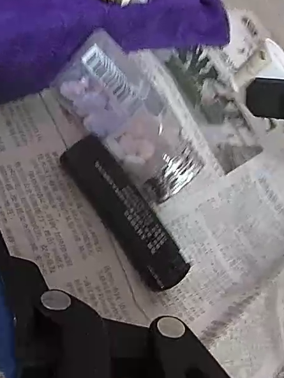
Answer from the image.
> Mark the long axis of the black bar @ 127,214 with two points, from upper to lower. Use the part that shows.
77,140 and 171,288
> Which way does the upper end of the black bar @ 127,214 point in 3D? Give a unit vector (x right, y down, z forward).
x=-0.58, y=-0.81, z=0.00
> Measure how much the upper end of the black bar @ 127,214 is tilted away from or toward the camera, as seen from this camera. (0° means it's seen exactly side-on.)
toward by 1°
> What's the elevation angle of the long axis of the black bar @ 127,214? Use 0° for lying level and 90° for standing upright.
1°
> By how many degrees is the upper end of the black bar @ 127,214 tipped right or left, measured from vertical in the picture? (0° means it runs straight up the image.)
left by 33°
